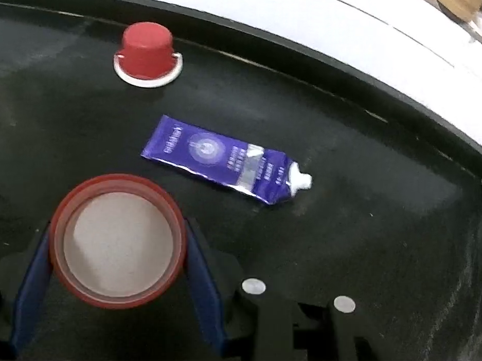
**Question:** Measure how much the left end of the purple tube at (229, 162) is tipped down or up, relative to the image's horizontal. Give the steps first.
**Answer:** Ends: left (148, 132); right (308, 192)
Result: up by 20°

